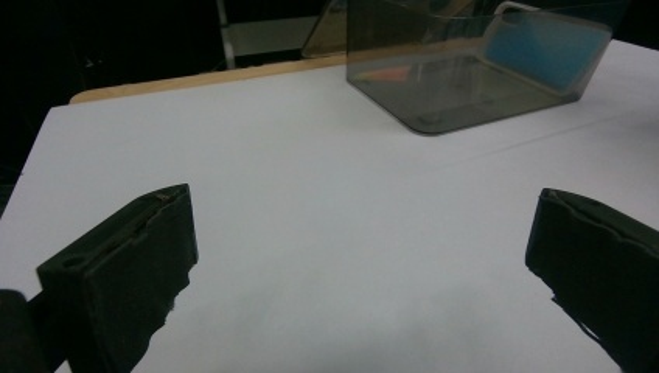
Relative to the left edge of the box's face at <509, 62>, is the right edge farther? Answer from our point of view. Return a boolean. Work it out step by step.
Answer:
Normal (right, down, forward): (0.40, 0.57, -0.71)
Result: true
